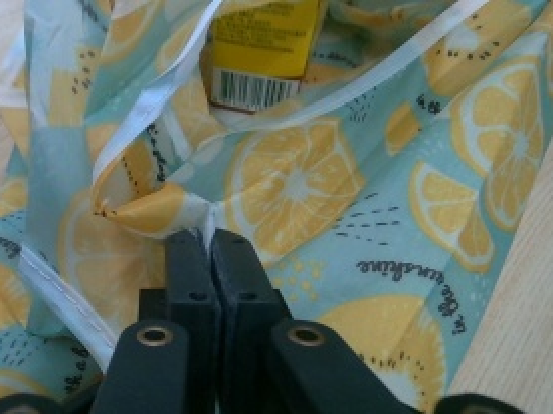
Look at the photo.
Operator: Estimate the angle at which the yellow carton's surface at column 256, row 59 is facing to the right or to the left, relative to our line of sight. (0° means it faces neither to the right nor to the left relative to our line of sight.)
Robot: To the left by 12°
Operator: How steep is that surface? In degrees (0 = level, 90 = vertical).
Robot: 89°
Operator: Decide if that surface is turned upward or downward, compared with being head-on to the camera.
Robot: Downward
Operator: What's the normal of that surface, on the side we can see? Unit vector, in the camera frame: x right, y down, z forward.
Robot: (-0.17, 0.77, -0.62)
